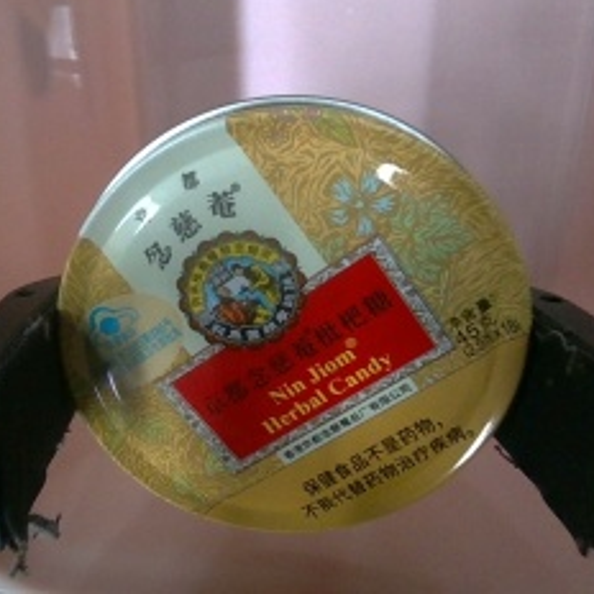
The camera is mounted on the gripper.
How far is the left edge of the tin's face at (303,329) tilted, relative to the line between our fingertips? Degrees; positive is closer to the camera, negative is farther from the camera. -4
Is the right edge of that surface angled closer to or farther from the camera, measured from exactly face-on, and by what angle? Farther from the camera by 5 deg.
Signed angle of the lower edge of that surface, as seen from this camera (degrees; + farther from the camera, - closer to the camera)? 19
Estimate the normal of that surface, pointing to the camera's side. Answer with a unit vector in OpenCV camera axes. x=0.07, y=0.28, z=-0.96
